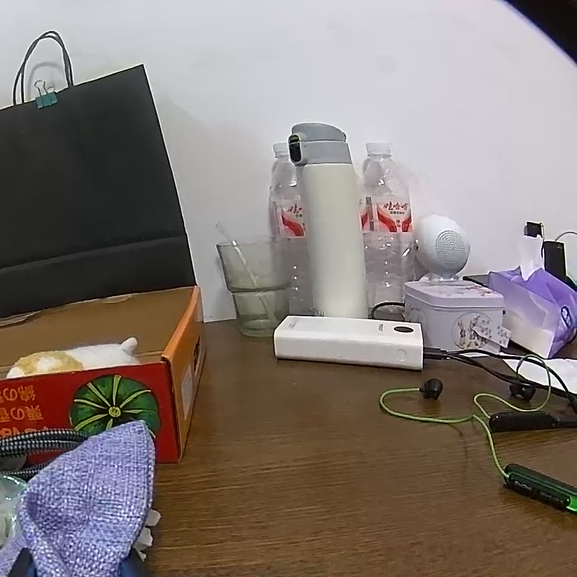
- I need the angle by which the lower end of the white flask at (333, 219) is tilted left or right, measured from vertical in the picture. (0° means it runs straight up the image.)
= right by 9 degrees
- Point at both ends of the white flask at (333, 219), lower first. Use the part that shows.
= (344, 317) and (313, 122)
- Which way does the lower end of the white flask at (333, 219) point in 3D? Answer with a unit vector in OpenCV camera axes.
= [0.10, 0.97, 0.21]
